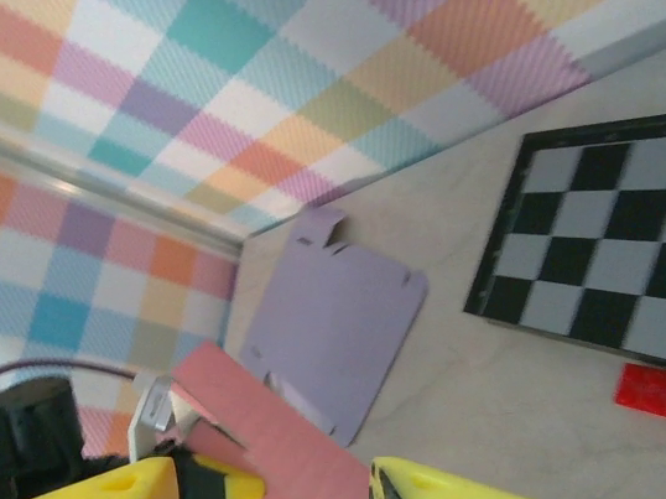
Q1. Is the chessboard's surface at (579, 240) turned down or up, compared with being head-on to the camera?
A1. up

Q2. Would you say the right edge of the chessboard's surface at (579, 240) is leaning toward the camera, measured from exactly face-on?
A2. yes

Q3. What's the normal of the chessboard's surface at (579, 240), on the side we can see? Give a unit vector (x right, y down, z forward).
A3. x=-0.75, y=-0.33, z=-0.57

